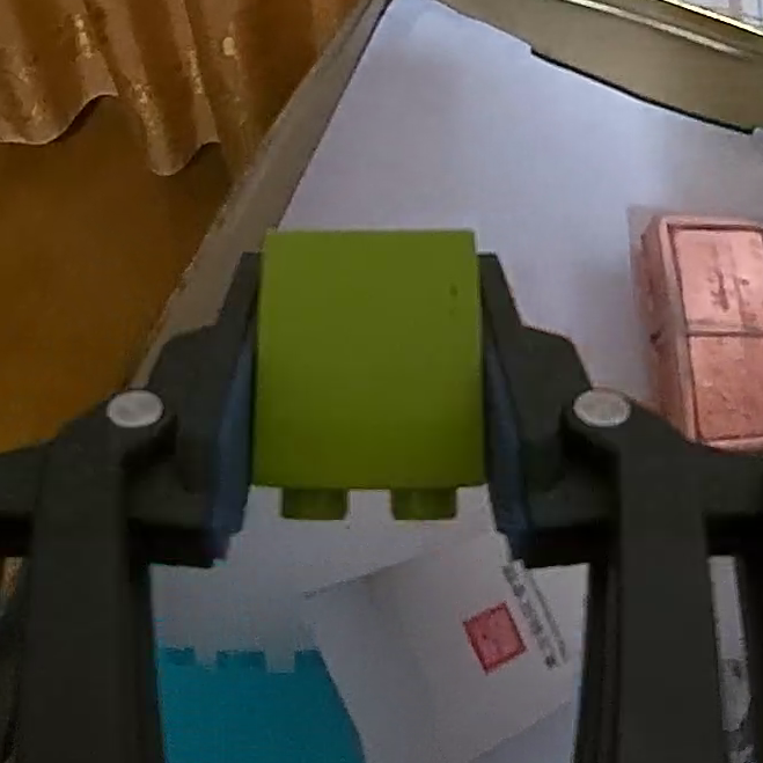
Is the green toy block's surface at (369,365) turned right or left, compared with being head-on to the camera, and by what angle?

right by 4 degrees

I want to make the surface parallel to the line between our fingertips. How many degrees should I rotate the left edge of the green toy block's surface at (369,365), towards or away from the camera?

turn it away from the camera by 3 degrees

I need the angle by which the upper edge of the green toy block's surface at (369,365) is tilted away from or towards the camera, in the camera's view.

away from the camera by 7 degrees

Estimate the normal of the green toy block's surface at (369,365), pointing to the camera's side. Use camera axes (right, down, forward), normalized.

[0.09, -0.11, -0.99]

